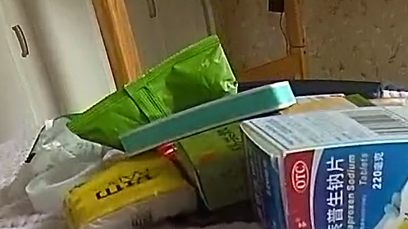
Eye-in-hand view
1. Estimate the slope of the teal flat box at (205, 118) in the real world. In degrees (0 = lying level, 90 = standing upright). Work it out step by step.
Ends: right (295, 94); left (118, 150)
Axis, left to right (right, down, forward): (0.89, -0.32, -0.32)
Up: (-0.18, -0.96, -0.22)
Result: 12°
